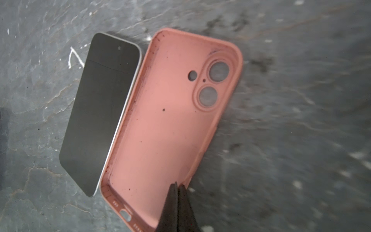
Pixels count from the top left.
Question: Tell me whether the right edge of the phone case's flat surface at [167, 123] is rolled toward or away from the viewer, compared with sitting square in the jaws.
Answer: Toward

